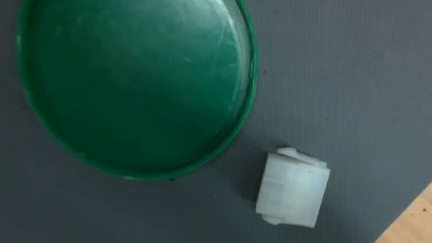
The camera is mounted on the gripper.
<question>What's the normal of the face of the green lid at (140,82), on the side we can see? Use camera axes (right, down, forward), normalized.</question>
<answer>x=-0.10, y=0.12, z=-0.99</answer>
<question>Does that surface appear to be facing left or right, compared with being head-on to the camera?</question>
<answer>Left</answer>
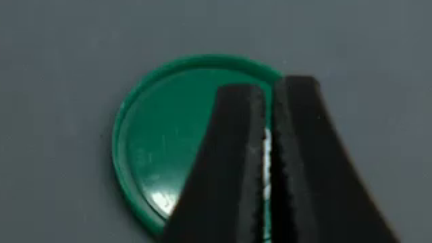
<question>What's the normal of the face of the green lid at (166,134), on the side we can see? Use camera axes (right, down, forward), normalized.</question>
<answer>x=0.14, y=-0.57, z=-0.81</answer>
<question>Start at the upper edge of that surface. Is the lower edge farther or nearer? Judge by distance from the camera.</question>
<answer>Nearer</answer>
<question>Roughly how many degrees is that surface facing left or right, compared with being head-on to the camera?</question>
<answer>Right by 7°</answer>
